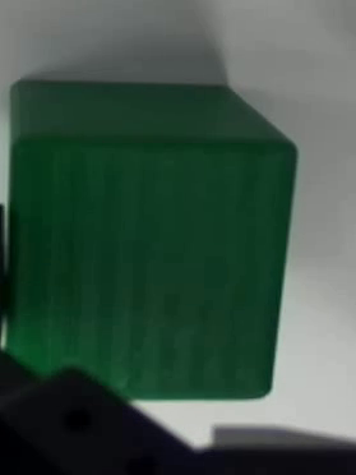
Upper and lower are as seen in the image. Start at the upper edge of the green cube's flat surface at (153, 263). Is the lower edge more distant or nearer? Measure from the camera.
More distant.
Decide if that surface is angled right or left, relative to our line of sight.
Right.
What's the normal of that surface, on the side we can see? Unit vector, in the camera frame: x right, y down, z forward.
x=0.18, y=0.37, z=-0.91
